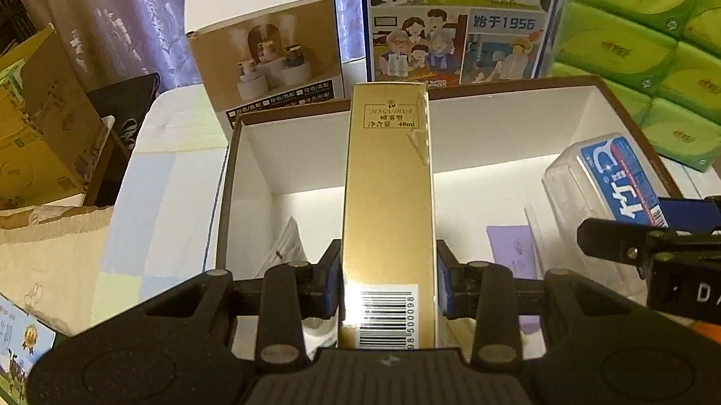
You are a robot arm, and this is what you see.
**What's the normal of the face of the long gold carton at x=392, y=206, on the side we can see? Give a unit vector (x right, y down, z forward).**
[-0.04, -0.35, -0.94]

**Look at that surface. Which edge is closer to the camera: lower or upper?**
the lower edge

